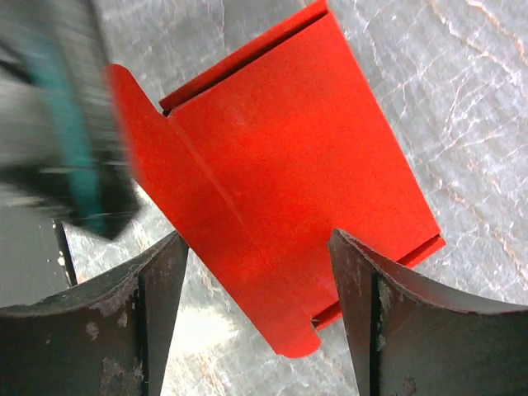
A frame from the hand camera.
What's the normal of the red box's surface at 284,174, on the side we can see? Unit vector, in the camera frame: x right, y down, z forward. [0.25, 0.22, -0.94]
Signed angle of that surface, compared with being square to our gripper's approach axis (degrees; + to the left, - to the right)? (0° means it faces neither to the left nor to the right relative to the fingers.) -17
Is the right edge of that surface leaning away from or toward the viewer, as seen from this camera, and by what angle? away from the viewer by 18 deg
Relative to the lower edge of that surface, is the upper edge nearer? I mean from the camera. yes
